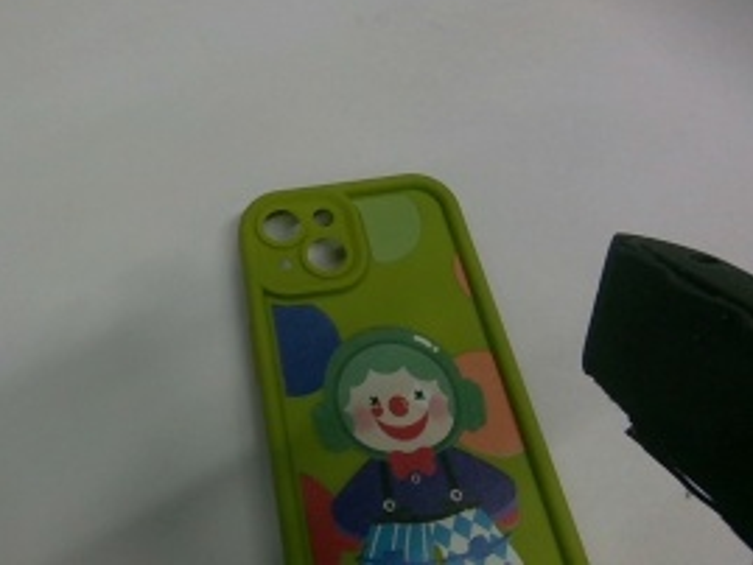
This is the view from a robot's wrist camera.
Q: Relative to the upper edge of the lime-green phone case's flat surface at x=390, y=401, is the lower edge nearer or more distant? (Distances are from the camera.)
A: Nearer
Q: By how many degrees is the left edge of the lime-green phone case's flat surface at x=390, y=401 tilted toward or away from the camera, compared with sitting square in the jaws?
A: 4 deg away
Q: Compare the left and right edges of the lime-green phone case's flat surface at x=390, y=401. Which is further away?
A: Right
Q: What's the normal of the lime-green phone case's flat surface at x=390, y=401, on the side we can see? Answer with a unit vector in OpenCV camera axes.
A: (0.14, -0.42, -0.89)
